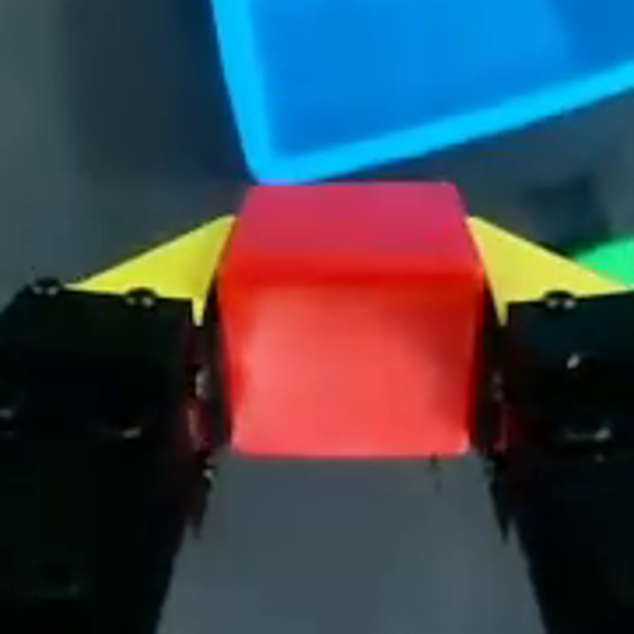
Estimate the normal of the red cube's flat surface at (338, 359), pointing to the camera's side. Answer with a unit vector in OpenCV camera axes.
[-0.04, 0.43, -0.90]
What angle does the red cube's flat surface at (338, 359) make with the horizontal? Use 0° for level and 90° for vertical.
19°
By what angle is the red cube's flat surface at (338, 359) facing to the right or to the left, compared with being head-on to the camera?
1° left
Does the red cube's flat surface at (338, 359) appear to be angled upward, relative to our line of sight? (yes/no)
no
